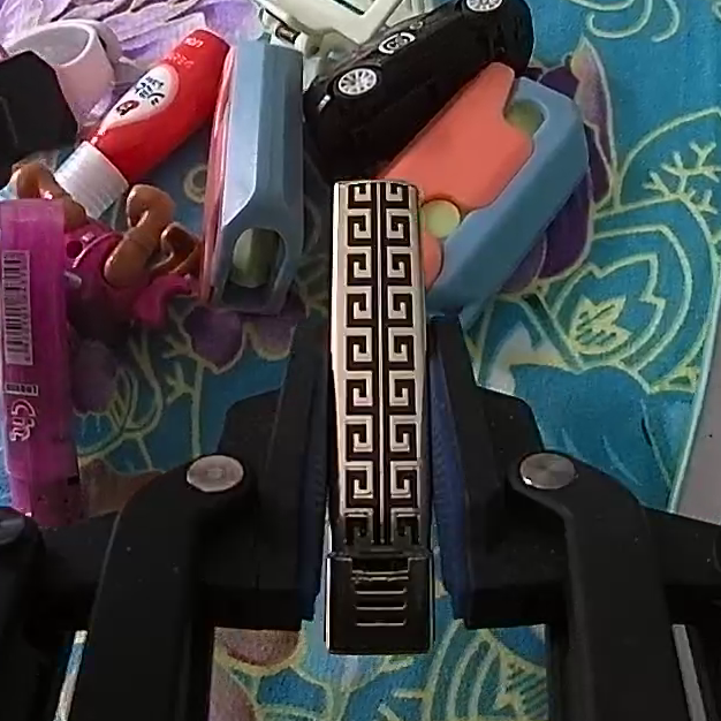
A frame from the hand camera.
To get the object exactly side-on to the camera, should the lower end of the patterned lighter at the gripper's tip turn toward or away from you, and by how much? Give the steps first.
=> Ends: lower (379, 653); upper (379, 180)
Axis, upper to lower (right, down, forward): x=-0.01, y=0.98, z=-0.22
Result: Turn it 9 deg away from me
